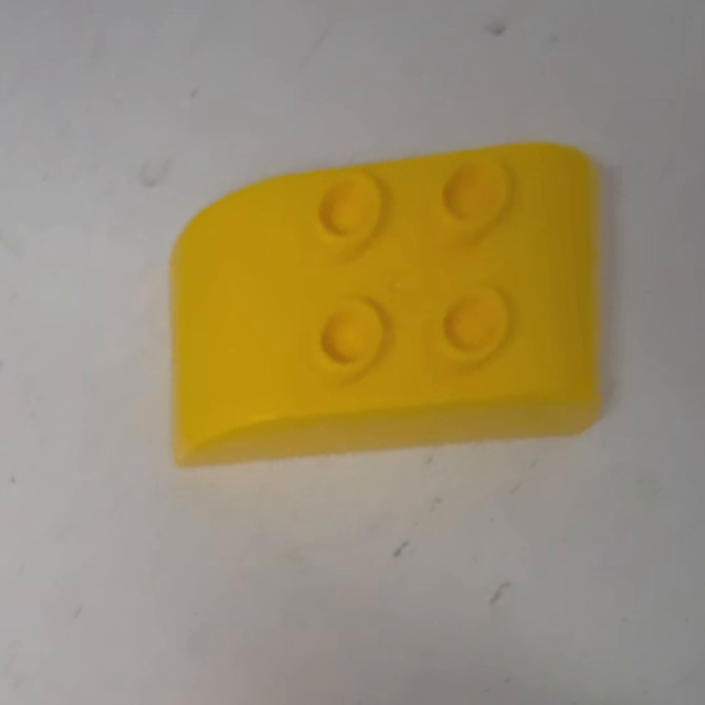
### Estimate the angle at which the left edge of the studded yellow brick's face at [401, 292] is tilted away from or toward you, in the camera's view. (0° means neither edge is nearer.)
22° toward

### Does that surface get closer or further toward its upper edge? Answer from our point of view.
further

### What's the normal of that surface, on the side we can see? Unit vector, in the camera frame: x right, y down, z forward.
[0.31, -0.32, -0.89]

